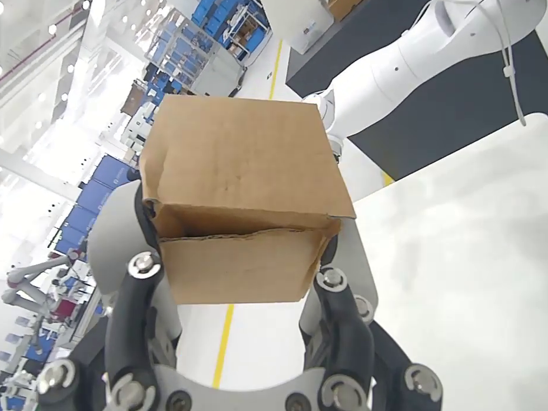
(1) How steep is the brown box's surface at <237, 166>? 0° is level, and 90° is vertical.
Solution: 58°
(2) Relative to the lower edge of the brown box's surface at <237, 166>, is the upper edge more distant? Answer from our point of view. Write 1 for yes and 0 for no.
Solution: 1
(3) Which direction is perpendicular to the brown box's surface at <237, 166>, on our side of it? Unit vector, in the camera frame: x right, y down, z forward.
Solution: [0.17, -0.63, -0.76]
